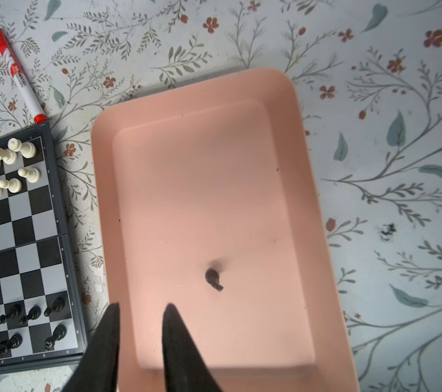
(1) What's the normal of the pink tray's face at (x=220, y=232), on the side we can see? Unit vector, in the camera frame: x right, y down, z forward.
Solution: (0.13, -0.06, -0.99)
